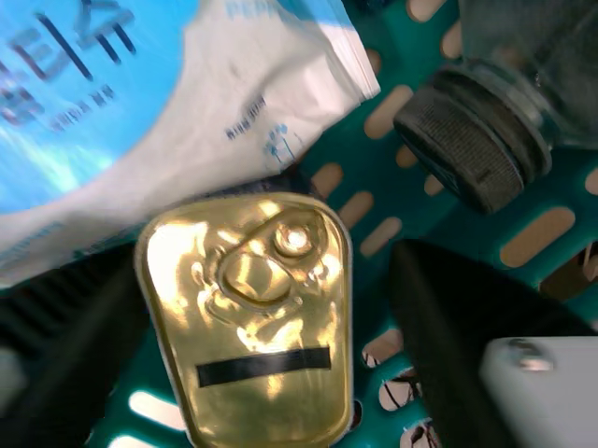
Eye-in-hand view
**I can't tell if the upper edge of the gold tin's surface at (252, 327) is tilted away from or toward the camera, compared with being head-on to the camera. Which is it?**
Toward

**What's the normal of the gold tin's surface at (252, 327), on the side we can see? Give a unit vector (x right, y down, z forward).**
(0.11, 0.41, -0.90)

